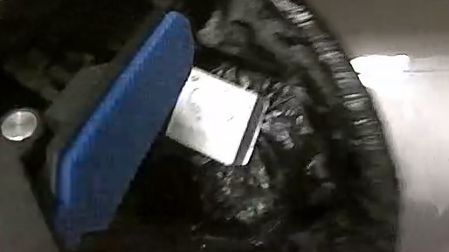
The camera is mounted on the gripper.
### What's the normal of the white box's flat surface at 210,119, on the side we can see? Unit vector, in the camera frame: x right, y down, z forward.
x=-0.19, y=0.11, z=-0.98

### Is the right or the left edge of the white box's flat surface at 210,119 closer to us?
the right edge

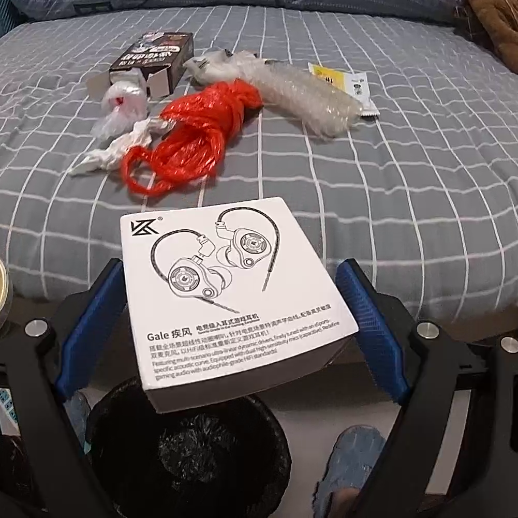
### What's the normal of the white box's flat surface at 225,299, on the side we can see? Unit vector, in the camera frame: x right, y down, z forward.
x=0.15, y=-0.56, z=-0.81

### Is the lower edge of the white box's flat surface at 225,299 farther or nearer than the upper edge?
nearer

